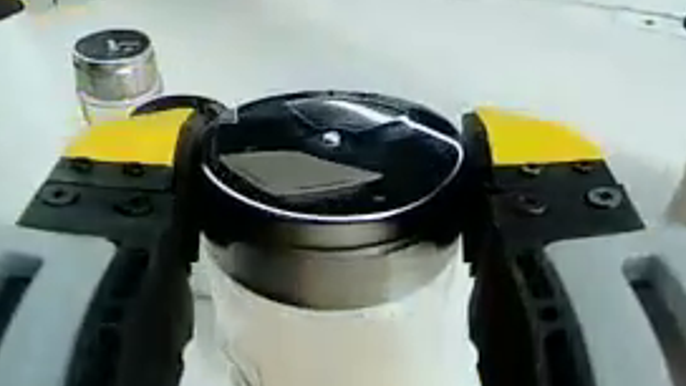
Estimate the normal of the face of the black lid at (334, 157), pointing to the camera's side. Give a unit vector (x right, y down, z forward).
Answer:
x=0.04, y=-0.70, z=-0.71
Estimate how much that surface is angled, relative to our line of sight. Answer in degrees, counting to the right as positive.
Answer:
3
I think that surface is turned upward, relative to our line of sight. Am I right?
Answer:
Yes.
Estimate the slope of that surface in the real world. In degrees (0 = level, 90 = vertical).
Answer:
5°.
